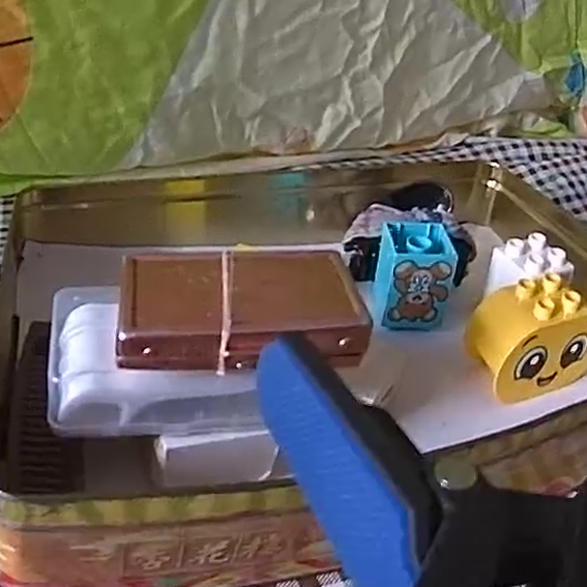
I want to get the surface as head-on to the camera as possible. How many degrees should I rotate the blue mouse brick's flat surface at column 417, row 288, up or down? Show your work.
Normal (right, down, forward): x=0.03, y=0.55, z=-0.84
Result: turn it up by 34 degrees
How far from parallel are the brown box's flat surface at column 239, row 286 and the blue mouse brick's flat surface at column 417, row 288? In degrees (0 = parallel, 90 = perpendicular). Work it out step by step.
Normal (right, down, forward): x=0.13, y=-0.77, z=-0.63
Other normal: x=0.03, y=0.55, z=-0.84
Result: 84 degrees
